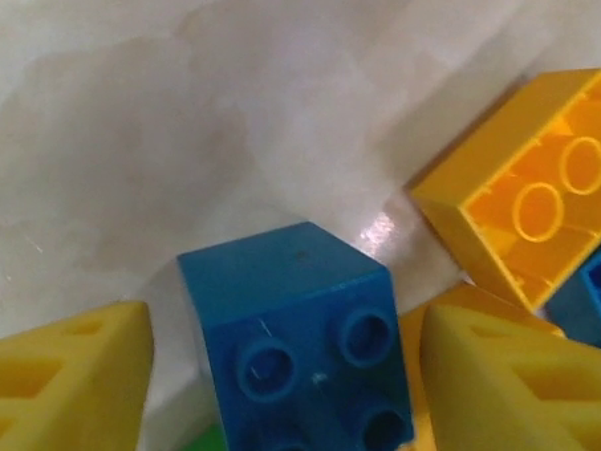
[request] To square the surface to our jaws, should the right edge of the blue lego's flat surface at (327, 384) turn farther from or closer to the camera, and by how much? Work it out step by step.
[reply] Normal (right, down, forward): [0.30, 0.17, -0.94]
Line between the fingertips: [1.00, 0.00, 0.03]
Result: Turn it 16 deg closer to the camera
